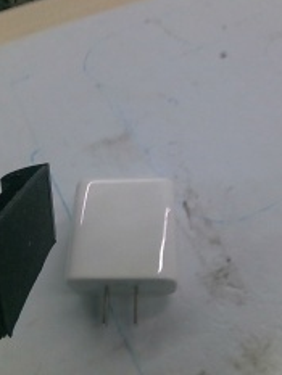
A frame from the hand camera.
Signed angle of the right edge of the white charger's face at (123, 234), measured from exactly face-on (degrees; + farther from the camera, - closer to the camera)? -4
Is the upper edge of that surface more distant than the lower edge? yes
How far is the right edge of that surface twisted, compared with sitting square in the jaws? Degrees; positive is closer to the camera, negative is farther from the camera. 0
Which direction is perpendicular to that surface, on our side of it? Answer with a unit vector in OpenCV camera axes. x=-0.02, y=-0.54, z=-0.84
